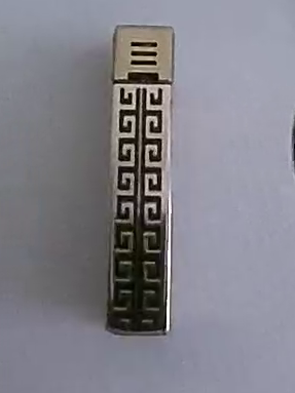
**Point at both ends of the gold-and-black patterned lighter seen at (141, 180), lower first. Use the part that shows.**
(141, 334) and (140, 26)

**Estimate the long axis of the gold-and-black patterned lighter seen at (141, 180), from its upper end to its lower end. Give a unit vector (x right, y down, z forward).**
[0.01, 1.00, 0.01]

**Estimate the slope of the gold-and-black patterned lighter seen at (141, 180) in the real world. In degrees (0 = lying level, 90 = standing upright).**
5 deg

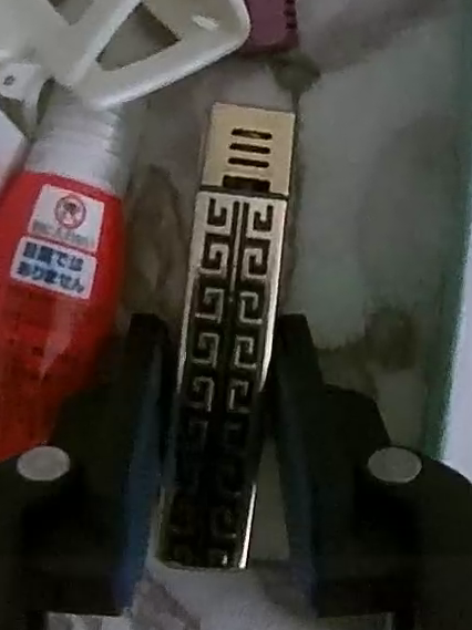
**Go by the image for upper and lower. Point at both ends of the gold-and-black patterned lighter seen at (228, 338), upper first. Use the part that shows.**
(254, 106) and (199, 568)

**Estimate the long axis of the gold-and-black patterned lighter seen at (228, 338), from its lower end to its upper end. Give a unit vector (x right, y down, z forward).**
[0.11, -0.99, 0.03]

